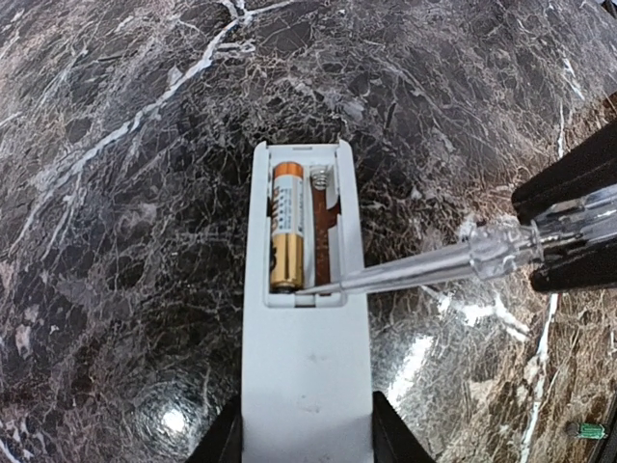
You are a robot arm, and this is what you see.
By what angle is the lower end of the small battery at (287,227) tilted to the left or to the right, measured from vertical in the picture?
0°
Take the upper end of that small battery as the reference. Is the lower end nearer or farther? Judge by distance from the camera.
nearer
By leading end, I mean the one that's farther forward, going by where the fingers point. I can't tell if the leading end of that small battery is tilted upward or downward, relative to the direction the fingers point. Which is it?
upward
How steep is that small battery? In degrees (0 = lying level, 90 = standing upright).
12°
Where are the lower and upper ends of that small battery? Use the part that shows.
(287,292) and (287,162)
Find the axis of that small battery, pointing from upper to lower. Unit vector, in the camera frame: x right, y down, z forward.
(0.03, 0.91, -0.42)
